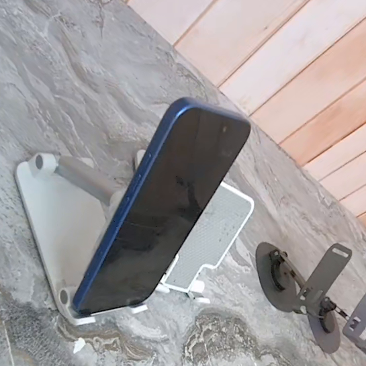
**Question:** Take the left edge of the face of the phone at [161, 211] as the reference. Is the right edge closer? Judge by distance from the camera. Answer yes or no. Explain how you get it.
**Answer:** Normal (right, down, forward): (0.59, 0.61, -0.53)
Result: No

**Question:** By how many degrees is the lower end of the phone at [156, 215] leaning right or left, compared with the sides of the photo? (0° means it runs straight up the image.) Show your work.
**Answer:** Ends: lower [94, 324]; upper [222, 100]
Result: 30° left

